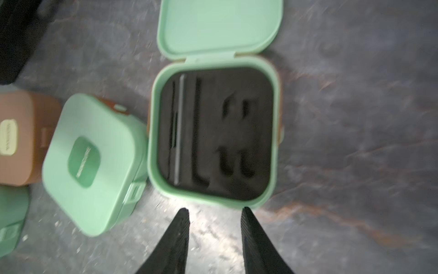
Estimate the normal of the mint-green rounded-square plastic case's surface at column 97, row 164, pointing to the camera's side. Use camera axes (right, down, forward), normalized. [-0.26, -0.03, -0.96]
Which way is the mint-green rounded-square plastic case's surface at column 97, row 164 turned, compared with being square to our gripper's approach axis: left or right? left
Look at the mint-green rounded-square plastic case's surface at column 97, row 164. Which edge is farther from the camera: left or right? the left edge
